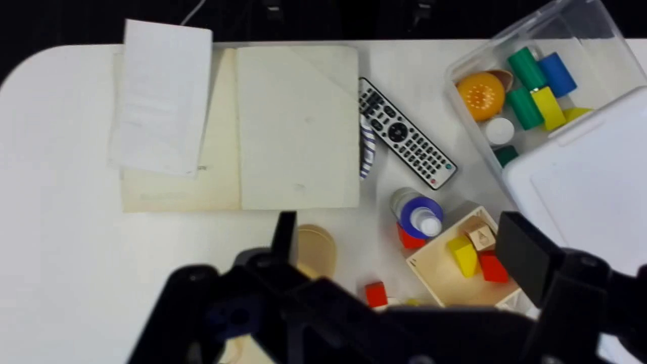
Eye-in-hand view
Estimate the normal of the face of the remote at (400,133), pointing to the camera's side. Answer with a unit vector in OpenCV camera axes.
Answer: x=-0.12, y=0.03, z=-0.99
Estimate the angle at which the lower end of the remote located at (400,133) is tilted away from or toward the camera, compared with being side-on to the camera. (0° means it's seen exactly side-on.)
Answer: 1° toward.
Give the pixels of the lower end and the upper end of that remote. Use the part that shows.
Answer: (446,182) and (354,84)
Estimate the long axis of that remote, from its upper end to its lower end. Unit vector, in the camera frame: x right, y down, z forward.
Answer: x=0.68, y=0.73, z=-0.06
